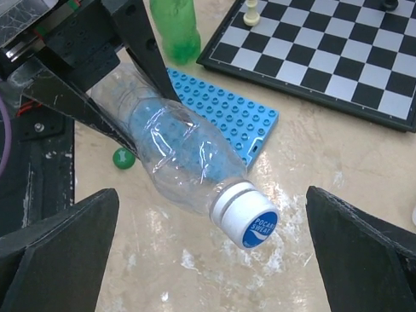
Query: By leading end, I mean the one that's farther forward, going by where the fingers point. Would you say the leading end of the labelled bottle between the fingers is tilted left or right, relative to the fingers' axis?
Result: left
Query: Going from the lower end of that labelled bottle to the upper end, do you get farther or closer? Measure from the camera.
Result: farther
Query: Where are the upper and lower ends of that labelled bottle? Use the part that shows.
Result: column 107, row 74 and column 267, row 237
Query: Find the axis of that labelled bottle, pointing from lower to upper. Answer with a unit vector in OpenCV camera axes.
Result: x=-0.60, y=-0.58, z=0.54
